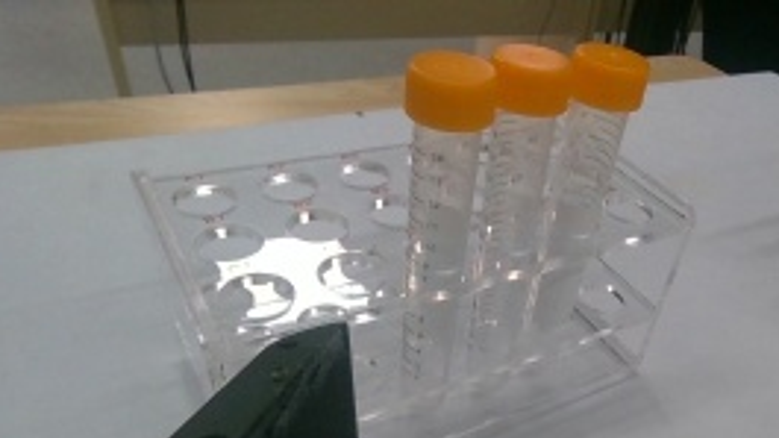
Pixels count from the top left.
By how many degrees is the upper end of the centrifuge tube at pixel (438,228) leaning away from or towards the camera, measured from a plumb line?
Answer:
0 degrees
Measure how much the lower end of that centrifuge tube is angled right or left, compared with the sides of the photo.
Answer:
left by 5 degrees
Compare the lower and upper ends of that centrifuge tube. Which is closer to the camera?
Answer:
the upper end
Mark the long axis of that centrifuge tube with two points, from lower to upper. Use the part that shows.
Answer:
(425,390) and (454,51)
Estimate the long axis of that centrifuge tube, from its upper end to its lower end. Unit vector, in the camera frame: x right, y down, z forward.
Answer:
x=-0.04, y=0.85, z=0.53
